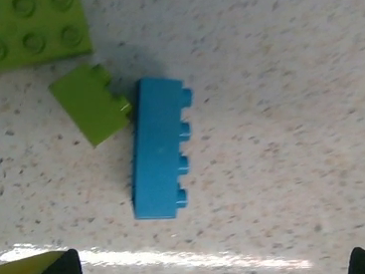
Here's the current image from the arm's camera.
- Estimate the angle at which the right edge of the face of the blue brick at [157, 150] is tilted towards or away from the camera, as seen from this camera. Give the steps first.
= Normal (right, down, forward): x=0.19, y=0.10, z=-0.98
Result: Away from the camera by 7°.
